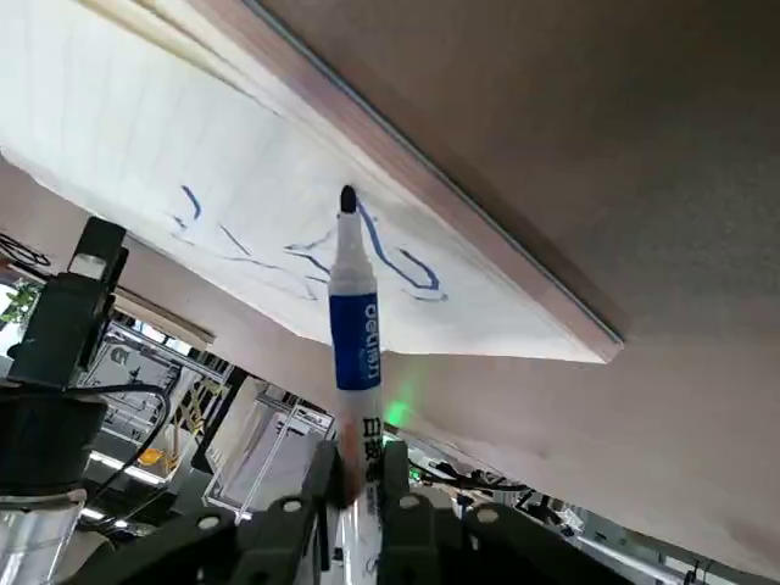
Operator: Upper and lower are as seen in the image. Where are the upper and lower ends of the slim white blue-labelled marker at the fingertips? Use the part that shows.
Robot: (348, 185) and (367, 583)
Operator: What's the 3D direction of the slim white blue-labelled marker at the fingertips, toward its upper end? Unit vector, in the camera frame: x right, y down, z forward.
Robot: [-0.03, -0.98, -0.17]
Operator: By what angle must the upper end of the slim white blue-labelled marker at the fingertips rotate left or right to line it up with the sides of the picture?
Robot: turn it 3° right
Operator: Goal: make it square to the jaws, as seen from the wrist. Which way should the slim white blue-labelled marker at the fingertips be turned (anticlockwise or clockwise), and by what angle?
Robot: turn it 1° clockwise
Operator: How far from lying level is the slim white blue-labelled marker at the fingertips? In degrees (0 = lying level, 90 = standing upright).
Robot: 50°
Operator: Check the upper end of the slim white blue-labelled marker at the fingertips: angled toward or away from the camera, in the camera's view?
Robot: toward the camera
